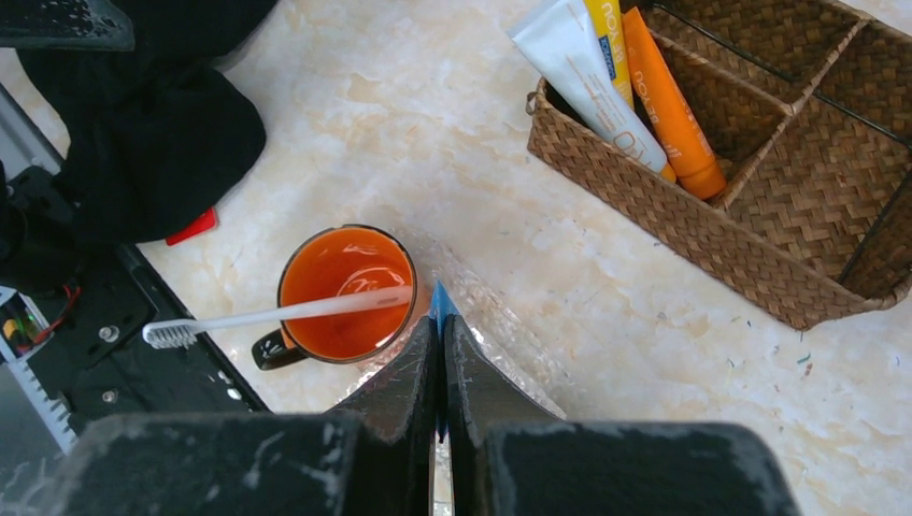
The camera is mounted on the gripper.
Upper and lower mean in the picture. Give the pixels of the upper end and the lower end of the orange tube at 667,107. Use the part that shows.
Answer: 621,15 and 710,197
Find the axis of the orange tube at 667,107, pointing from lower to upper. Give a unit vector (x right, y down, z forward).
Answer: x=-0.52, y=-0.83, z=-0.19
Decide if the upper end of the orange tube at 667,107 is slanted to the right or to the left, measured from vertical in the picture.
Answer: left
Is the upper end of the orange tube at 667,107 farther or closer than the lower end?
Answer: closer
